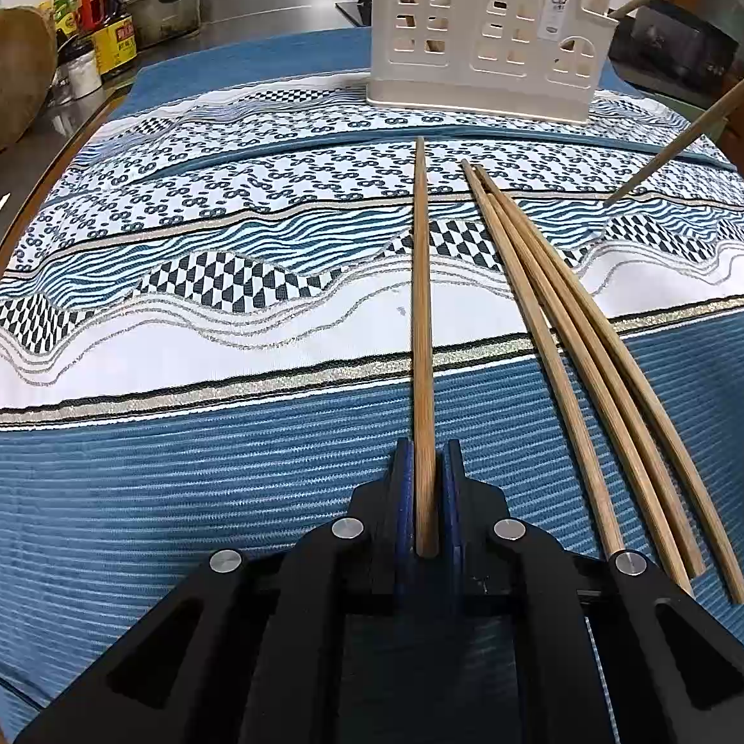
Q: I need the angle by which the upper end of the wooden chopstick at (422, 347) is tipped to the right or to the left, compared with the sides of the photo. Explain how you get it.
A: Ends: upper (419, 137); lower (426, 557)
Result: Left by 1°
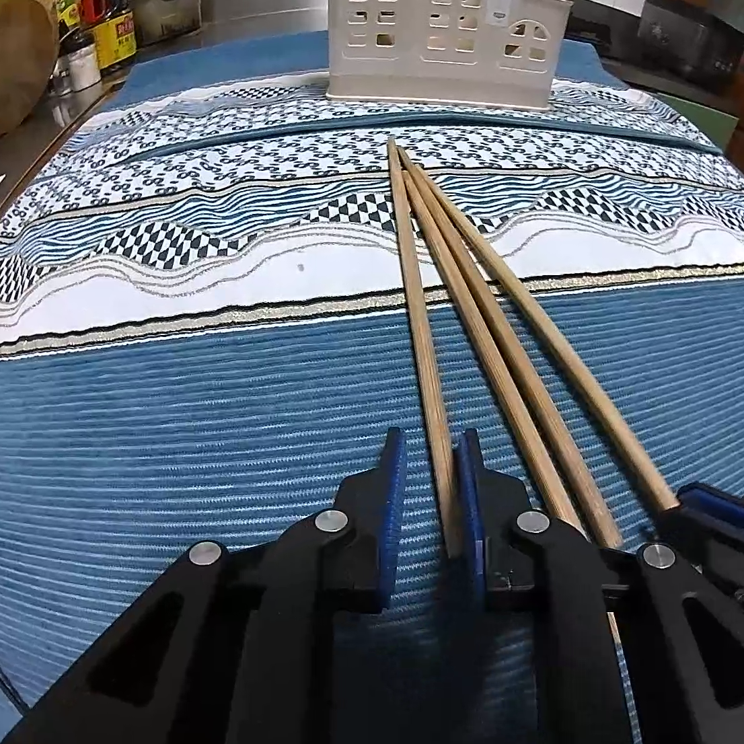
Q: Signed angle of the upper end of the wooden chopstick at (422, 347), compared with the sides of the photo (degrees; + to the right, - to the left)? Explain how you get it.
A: Ends: upper (390, 137); lower (457, 557)
Result: -9
